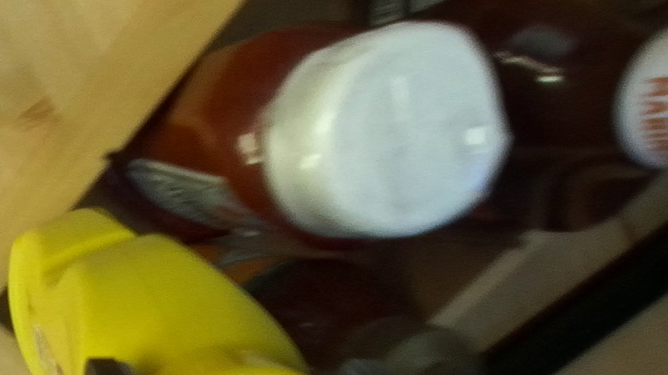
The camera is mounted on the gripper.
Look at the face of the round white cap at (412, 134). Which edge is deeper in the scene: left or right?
the right edge
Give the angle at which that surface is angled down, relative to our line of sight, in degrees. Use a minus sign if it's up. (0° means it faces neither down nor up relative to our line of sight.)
-6
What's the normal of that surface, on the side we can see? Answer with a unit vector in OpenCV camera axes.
x=0.48, y=-0.04, z=-0.88
